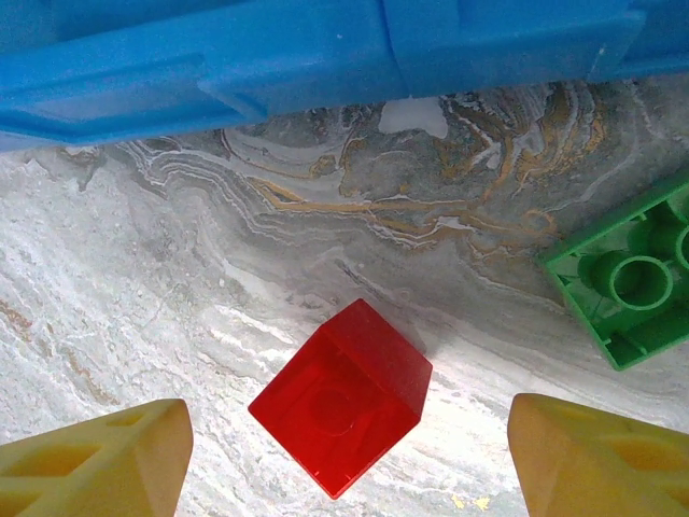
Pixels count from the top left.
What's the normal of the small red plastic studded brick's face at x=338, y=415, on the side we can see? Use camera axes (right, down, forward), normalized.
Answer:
(-0.28, 0.00, -0.96)
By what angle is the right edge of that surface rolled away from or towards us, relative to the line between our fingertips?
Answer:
16 degrees towards.
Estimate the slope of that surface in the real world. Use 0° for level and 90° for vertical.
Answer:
5 degrees.
